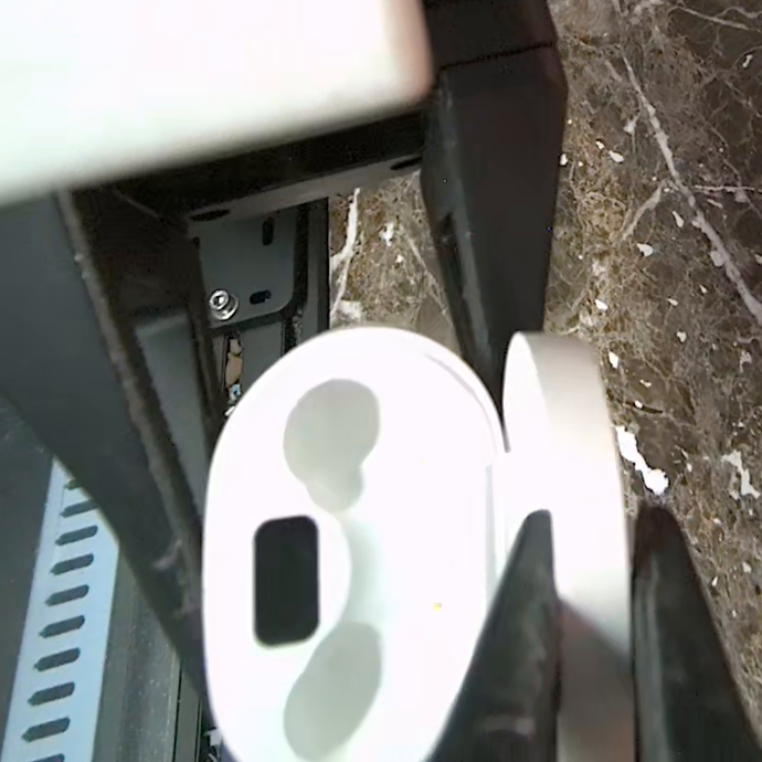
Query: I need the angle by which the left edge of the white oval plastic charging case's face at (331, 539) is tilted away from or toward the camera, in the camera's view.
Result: toward by 3 degrees
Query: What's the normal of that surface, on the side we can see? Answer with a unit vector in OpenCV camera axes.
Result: x=0.09, y=0.05, z=-0.99
